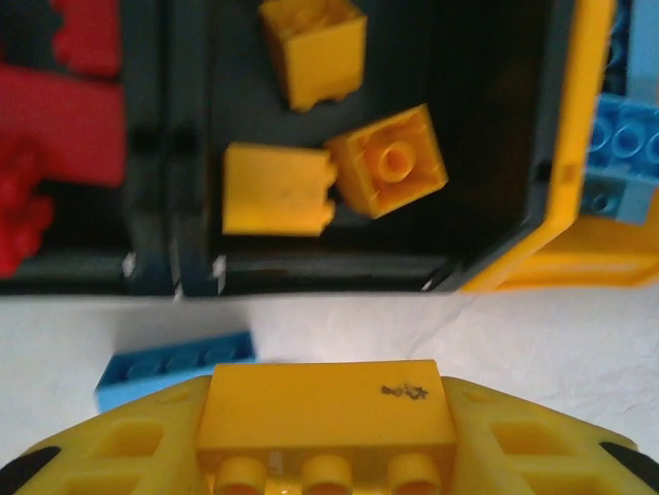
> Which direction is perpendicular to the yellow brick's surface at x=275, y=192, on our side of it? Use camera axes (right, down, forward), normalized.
(0.30, 0.17, -0.94)
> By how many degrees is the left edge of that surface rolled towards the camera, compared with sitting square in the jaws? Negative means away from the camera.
17
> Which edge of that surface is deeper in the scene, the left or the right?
The right edge
